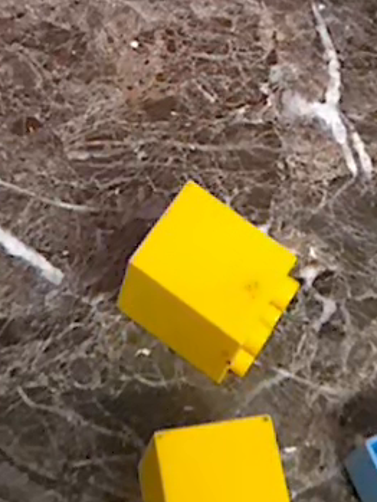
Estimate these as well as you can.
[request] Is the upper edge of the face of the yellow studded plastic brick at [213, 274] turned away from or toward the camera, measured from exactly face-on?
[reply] away
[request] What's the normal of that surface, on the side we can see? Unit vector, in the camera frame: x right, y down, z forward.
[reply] x=0.17, y=-0.42, z=-0.89
